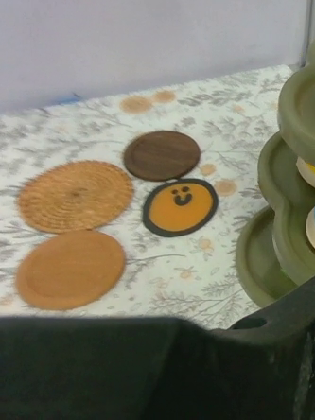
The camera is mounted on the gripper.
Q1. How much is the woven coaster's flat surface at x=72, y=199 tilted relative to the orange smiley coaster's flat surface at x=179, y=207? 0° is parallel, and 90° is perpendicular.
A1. 0 degrees

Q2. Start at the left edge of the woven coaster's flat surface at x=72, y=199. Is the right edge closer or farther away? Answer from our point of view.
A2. closer

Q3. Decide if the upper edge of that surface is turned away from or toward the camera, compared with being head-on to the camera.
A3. away

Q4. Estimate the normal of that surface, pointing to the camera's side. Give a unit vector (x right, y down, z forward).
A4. x=-0.18, y=-0.61, z=-0.77

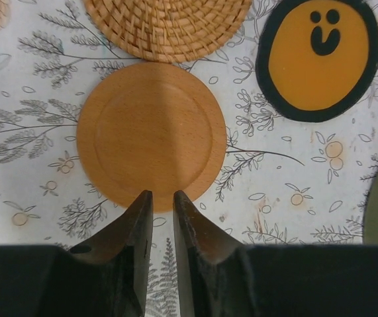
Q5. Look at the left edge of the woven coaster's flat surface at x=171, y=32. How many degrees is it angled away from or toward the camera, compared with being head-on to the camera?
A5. toward by 9 degrees

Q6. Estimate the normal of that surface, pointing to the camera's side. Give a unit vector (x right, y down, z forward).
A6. x=0.20, y=0.06, z=-0.98

